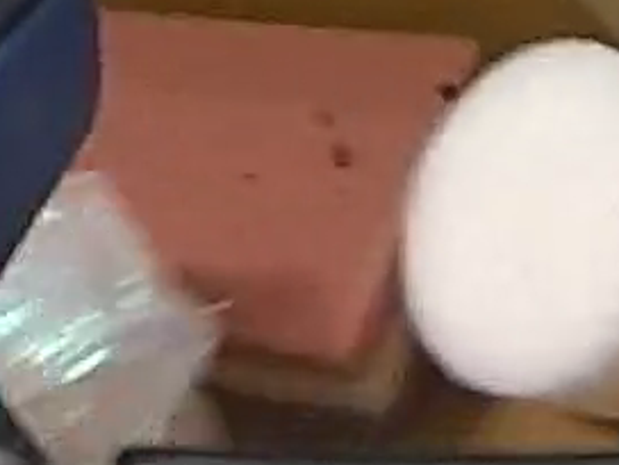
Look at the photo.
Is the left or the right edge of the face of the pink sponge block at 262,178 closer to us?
right
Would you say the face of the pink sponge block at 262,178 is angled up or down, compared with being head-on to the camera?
up
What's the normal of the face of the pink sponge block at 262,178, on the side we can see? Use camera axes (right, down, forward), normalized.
[-0.36, -0.56, -0.75]
